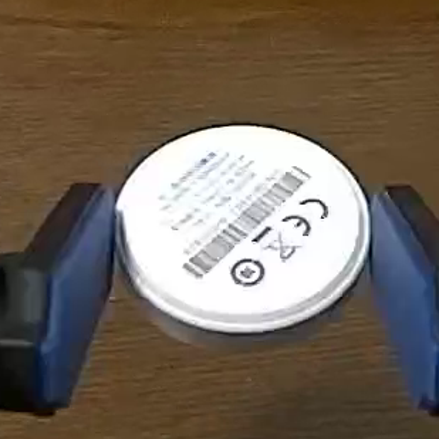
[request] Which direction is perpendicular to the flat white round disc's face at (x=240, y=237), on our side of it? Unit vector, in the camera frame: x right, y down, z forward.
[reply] [0.05, -0.57, -0.82]
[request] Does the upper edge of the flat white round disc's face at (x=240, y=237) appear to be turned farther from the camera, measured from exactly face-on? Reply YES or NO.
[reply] YES
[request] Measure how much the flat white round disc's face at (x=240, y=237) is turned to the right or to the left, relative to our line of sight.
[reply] 4 deg to the right
